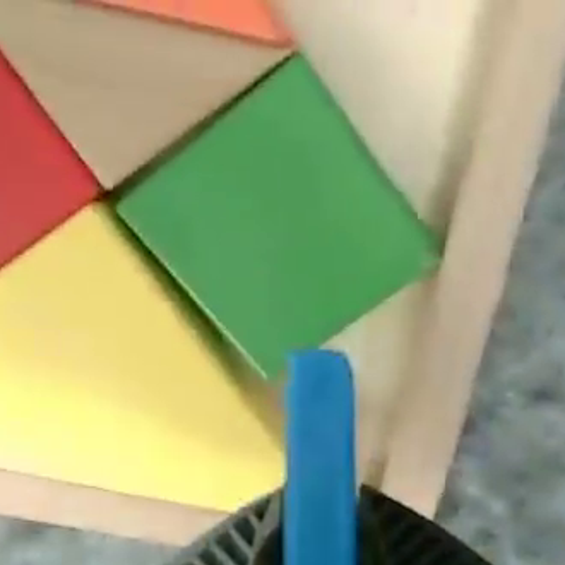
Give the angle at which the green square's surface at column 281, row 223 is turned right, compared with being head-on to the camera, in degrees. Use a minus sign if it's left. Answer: -8
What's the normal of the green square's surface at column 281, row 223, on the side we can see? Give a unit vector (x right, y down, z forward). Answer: x=-0.14, y=0.23, z=-0.96
